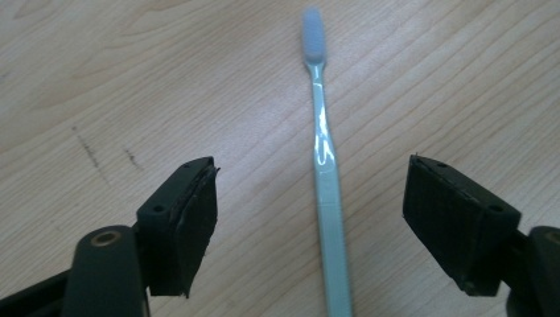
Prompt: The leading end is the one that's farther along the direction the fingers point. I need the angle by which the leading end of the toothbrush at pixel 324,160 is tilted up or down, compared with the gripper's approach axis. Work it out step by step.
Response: Ends: upper 309,8; lower 339,316
Axis, lower to upper (right, down, forward): x=-0.09, y=-0.99, z=0.05
Fingers: x=0.00, y=-0.30, z=0.95
Result: 70° up

